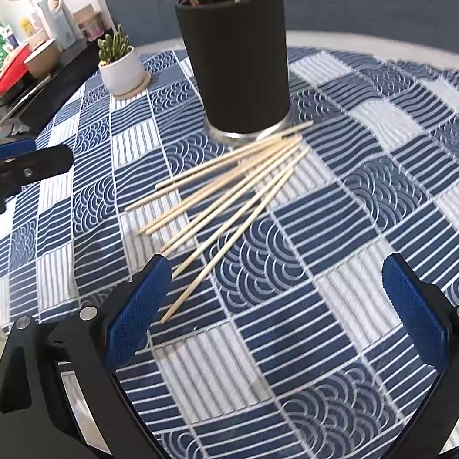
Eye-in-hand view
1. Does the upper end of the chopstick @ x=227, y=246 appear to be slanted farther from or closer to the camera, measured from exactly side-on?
farther
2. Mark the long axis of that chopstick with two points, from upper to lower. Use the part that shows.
x=293, y=168 and x=160, y=323
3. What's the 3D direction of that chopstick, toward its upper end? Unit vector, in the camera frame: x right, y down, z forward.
[0.65, -0.74, 0.20]
